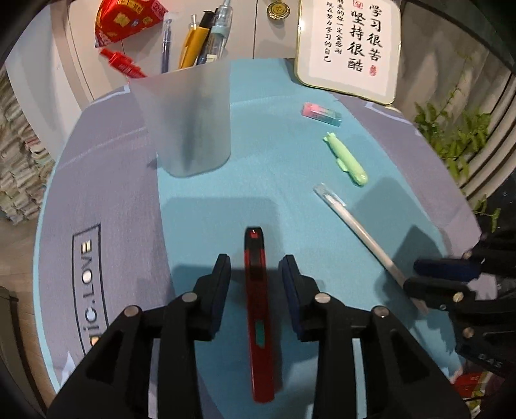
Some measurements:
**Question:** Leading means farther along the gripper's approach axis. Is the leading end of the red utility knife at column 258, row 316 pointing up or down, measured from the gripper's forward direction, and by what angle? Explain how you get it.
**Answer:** Ends: upper column 252, row 226; lower column 265, row 403
Axis, lower to upper (right, down, forward): x=-0.06, y=-0.86, z=0.50
Fingers: x=-0.01, y=-0.26, z=0.97
Result: 45° up

